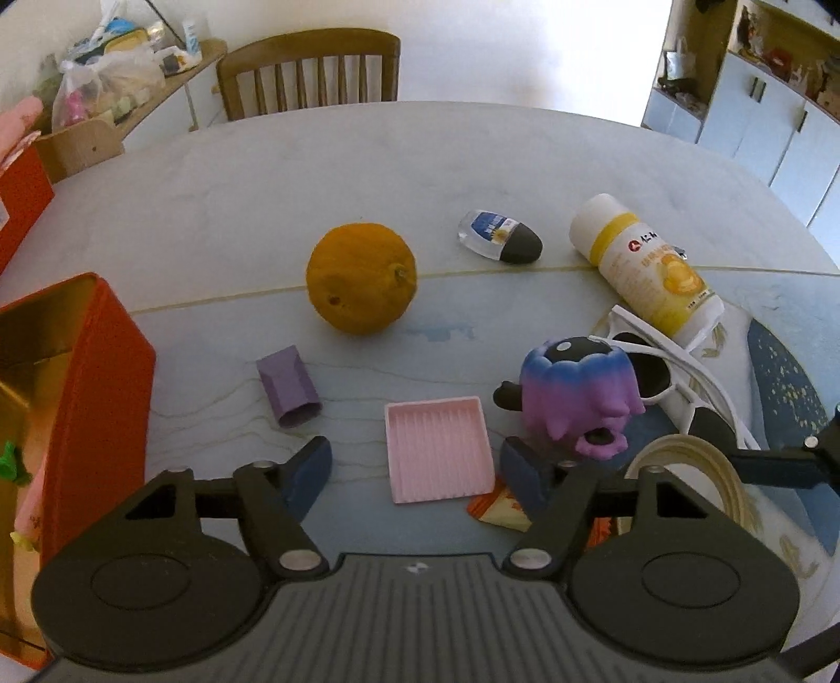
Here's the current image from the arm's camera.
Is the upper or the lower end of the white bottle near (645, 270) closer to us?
The lower end
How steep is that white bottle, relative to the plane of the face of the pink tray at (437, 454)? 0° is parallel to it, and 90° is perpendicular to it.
3 deg
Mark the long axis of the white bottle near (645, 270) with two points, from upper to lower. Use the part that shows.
(580, 209) and (705, 336)
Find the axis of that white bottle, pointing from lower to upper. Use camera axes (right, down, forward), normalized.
(-0.43, -0.73, 0.53)
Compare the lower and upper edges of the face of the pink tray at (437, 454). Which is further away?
The upper edge
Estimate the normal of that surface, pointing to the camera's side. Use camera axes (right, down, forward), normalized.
(0.00, -0.54, -0.84)
